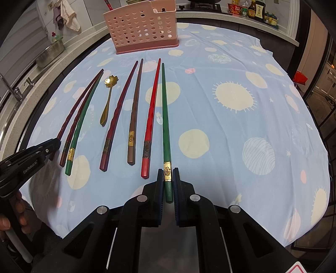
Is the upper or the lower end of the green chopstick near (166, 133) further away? Upper.
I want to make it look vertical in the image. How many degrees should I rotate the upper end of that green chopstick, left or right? Turn it right by 3 deg.
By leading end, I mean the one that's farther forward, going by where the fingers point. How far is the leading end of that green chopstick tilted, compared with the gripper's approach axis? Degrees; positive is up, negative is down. 46
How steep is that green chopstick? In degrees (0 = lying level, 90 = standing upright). 1 deg.
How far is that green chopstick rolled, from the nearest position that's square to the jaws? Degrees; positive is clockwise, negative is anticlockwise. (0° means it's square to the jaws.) -4
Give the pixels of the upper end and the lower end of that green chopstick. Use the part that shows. (163, 63) and (169, 203)
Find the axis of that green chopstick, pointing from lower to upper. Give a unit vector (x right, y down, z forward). (-0.05, -0.85, 0.52)
